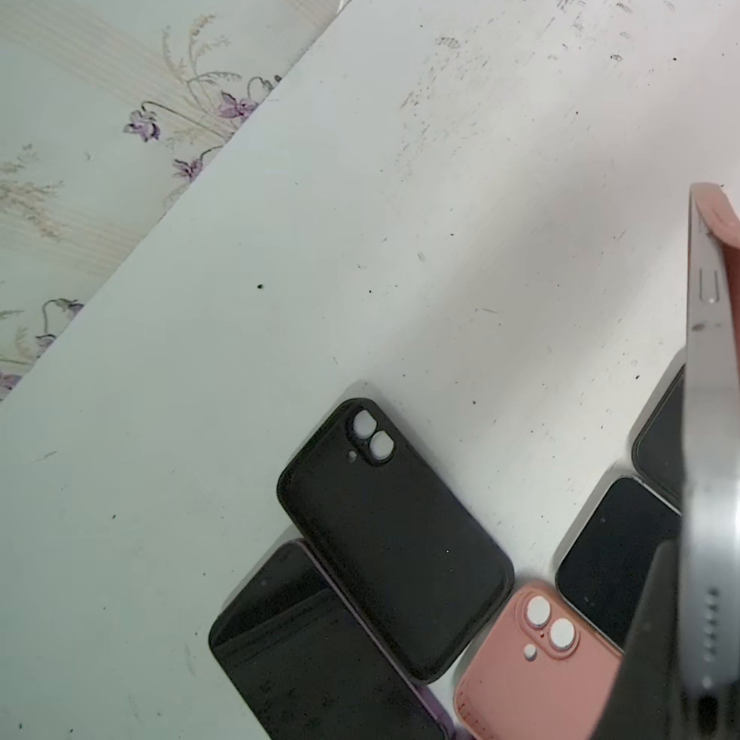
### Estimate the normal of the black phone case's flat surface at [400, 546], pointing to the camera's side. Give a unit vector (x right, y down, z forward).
x=-0.62, y=-0.13, z=-0.78

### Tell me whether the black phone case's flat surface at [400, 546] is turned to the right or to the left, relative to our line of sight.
left

